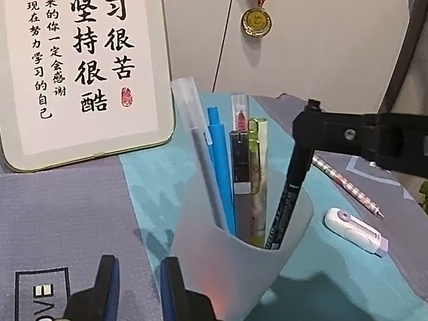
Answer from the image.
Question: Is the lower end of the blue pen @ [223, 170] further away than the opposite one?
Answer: yes

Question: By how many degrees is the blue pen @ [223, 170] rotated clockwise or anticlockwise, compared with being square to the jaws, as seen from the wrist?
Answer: 11 degrees anticlockwise

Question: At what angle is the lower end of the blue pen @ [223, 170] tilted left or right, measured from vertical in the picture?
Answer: 9 degrees right

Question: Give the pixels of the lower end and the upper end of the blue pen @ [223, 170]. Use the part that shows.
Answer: [231, 235] and [212, 106]

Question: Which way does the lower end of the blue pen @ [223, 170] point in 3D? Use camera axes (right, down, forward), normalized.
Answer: (0.16, 0.98, 0.10)

